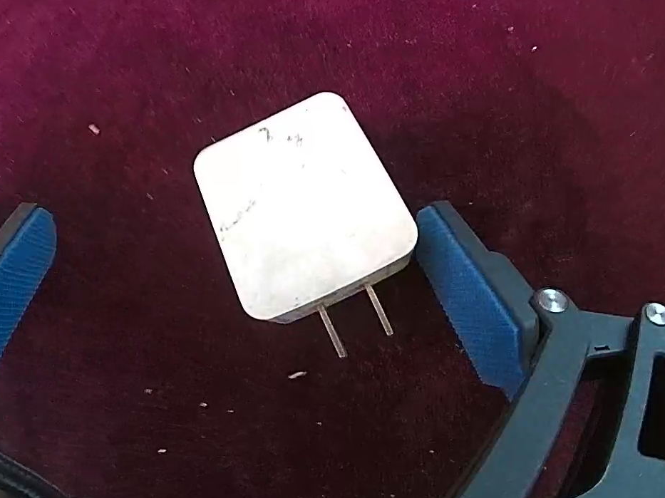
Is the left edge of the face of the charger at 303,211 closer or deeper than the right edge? deeper
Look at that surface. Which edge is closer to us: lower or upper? the lower edge
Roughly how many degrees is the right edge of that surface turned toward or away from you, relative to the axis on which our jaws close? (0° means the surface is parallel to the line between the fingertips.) toward me by 18°
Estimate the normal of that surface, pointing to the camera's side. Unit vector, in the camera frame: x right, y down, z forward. (-0.10, -0.20, -0.98)
